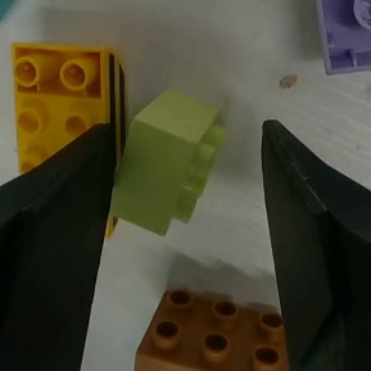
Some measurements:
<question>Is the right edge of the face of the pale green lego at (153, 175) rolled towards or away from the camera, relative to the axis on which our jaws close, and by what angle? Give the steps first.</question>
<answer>Normal (right, down, forward): (-0.21, 0.40, -0.89)
Line between the fingertips: (1.00, -0.01, -0.05)
Result: 10 deg towards the camera</answer>
